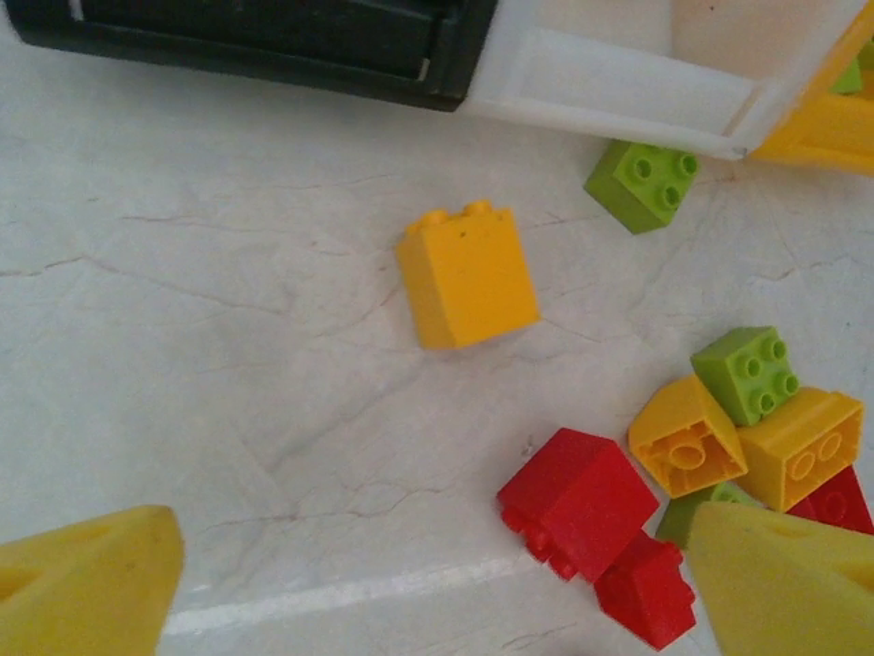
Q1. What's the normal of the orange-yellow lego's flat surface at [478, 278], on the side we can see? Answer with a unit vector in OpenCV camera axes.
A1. (0.32, -0.04, -0.94)

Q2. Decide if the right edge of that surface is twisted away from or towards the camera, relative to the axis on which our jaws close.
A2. away

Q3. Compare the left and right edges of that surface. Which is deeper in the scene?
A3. right

